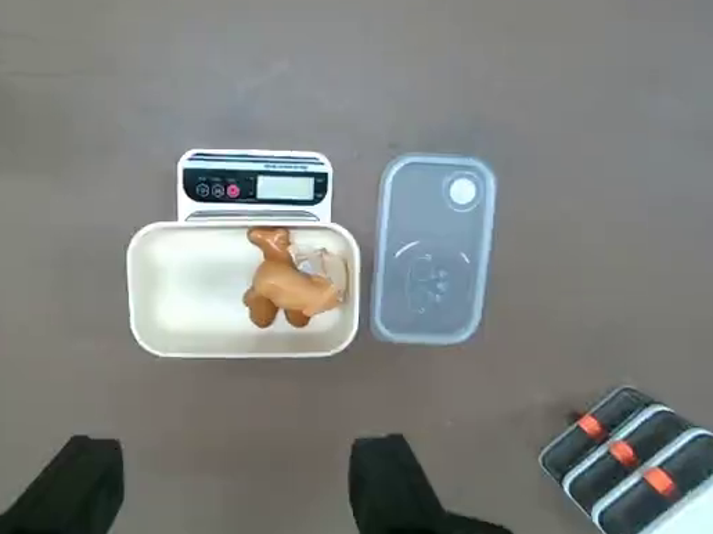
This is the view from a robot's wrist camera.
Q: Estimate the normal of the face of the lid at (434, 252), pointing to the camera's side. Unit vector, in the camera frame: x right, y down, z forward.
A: x=0.15, y=0.17, z=-0.97
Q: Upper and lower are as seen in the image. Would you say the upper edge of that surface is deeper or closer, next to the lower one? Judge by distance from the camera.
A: closer
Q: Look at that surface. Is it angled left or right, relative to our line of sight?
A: right
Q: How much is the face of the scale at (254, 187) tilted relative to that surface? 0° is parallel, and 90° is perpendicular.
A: 2°
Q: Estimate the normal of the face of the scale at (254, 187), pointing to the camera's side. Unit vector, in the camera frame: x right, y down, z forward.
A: x=0.16, y=0.15, z=-0.98
